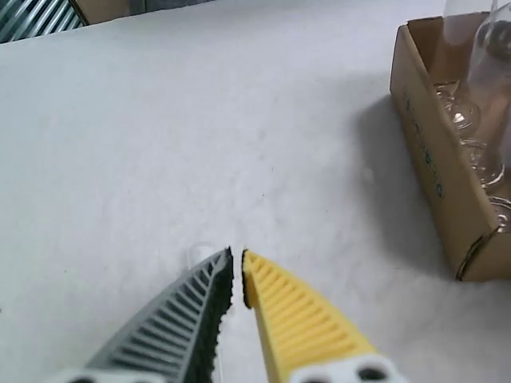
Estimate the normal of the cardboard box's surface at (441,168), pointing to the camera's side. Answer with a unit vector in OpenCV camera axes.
x=-0.99, y=0.09, z=0.11

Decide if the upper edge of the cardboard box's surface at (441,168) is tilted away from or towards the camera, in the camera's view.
Towards the camera

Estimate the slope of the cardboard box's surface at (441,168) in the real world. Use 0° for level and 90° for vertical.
90°

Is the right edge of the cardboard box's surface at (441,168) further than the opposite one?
No

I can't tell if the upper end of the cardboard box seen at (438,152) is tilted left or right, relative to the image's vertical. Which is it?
Left

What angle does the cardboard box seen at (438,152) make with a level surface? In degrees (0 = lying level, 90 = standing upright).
3°

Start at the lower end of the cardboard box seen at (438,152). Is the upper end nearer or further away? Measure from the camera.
Further away

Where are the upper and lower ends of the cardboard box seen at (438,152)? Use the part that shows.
(395,28) and (482,282)

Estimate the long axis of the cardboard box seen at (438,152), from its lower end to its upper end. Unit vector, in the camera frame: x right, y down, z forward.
x=0.02, y=-0.83, z=0.56

